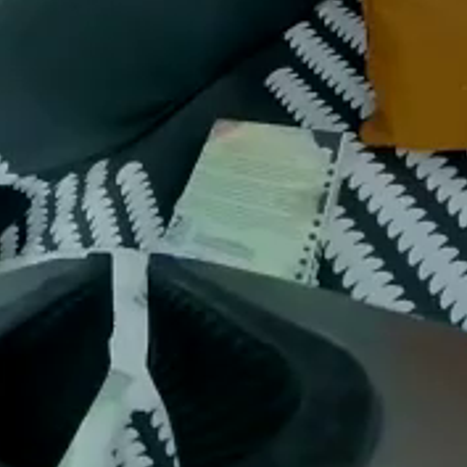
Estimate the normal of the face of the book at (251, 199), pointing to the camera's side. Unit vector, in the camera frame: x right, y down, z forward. (-0.30, -0.35, -0.89)
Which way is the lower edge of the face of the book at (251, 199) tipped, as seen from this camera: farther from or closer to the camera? Closer to the camera
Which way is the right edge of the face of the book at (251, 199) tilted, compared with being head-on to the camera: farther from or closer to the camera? Closer to the camera
